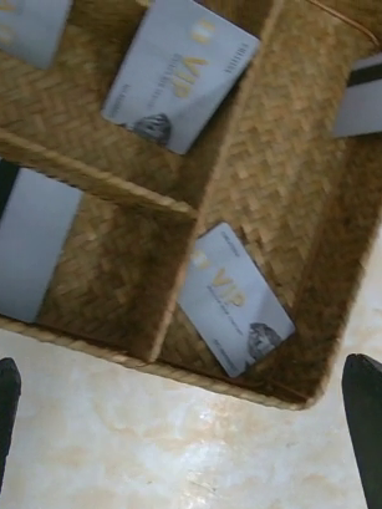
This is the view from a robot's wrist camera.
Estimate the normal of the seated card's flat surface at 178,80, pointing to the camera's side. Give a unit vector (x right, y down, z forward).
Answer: (-0.11, 0.77, -0.62)
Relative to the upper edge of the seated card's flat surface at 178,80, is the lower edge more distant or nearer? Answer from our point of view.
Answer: more distant
